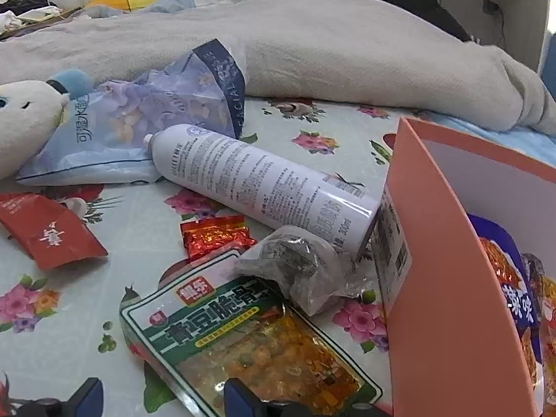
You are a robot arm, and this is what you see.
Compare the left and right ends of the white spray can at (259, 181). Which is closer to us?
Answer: Right.
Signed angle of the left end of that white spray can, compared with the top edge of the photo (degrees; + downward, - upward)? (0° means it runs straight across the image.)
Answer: -22
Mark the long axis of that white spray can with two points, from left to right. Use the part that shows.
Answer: (144, 140) and (370, 233)
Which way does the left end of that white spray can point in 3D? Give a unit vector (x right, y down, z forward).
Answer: (-0.86, -0.38, 0.34)
